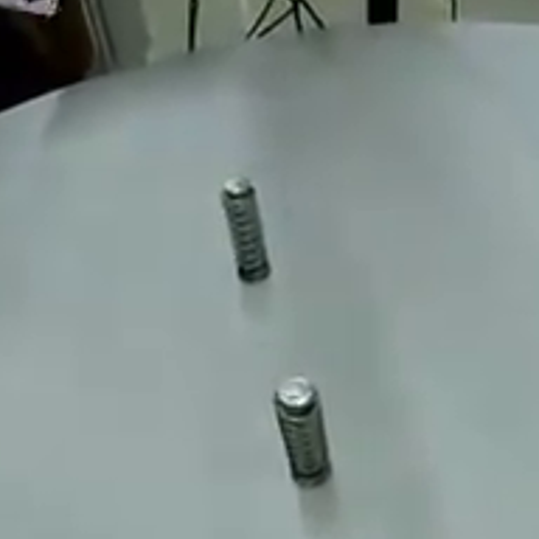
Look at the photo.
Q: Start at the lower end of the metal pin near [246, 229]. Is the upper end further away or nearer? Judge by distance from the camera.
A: Nearer.
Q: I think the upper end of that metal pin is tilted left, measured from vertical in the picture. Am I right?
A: Yes.
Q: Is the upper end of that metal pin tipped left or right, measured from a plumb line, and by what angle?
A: 0 deg.
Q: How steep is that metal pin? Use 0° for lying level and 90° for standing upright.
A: 89 deg.
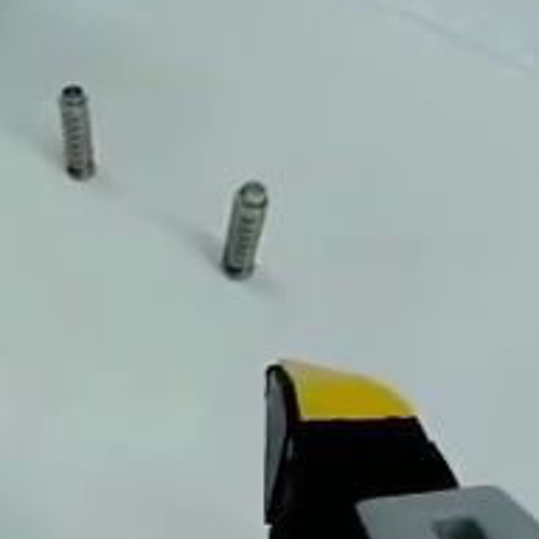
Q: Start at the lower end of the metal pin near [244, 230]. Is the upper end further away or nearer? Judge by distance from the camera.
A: Nearer.
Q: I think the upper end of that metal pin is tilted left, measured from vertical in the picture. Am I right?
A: No.
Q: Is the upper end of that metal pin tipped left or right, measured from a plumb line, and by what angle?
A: 0 deg.
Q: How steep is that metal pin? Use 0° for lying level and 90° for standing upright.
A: 89 deg.
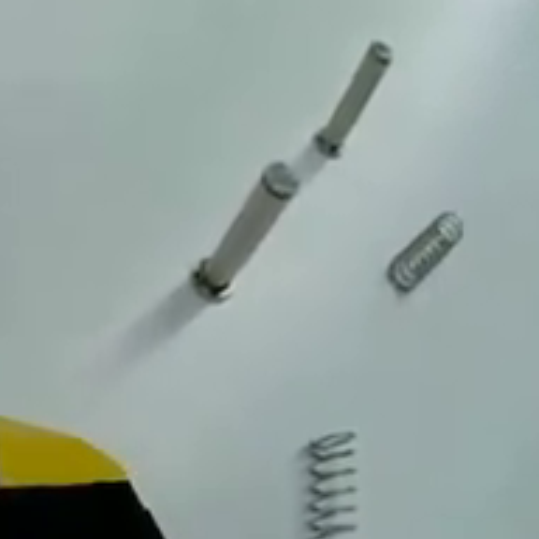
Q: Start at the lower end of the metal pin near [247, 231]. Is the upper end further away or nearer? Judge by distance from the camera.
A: Nearer.
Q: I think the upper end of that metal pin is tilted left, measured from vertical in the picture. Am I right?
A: No.
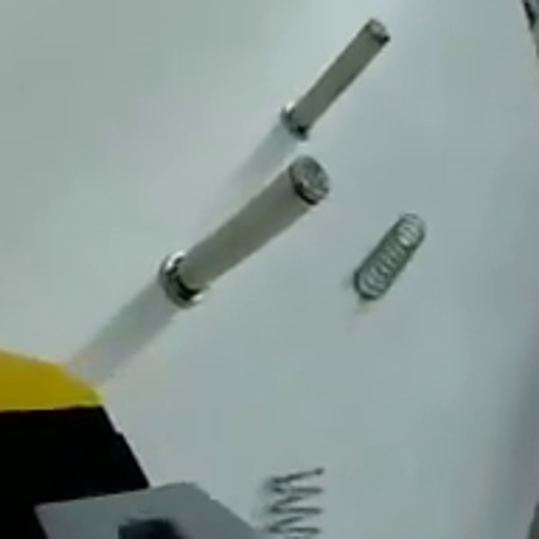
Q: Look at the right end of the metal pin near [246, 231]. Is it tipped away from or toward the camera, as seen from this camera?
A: Toward the camera.
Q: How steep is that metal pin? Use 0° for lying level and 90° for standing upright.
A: 90 deg.
